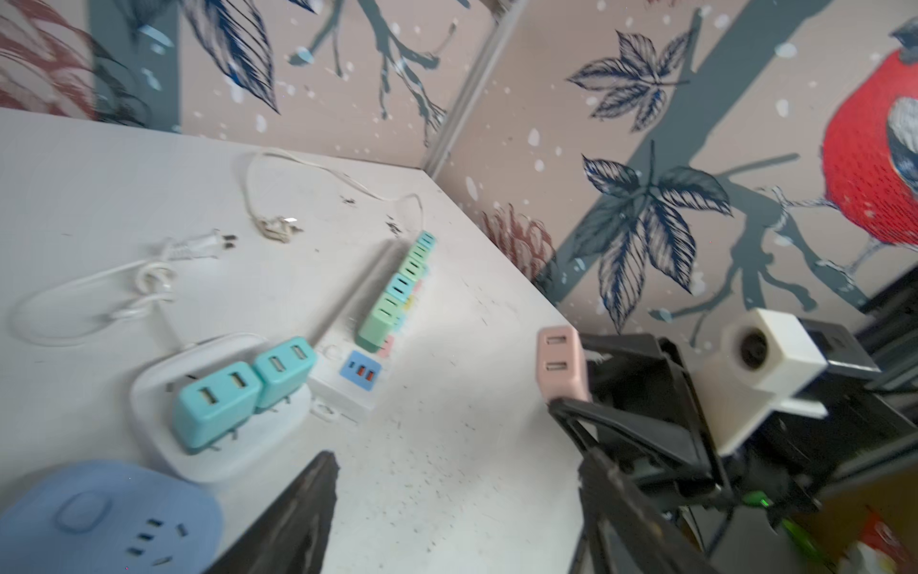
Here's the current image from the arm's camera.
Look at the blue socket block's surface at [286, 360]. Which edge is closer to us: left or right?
The left edge
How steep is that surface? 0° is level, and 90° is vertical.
6 degrees
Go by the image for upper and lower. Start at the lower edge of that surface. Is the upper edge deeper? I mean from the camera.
Yes
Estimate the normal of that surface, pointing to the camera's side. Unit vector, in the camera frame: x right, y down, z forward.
[0.59, -0.61, -0.52]
